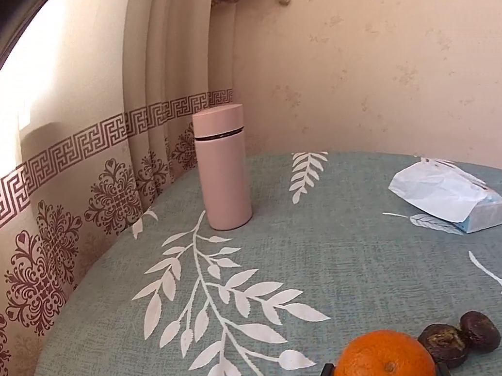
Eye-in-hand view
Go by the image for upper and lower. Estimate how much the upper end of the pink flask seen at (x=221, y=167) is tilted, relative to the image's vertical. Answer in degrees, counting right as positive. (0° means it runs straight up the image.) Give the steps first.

Ends: upper (x=218, y=105); lower (x=230, y=229)
Result: -6

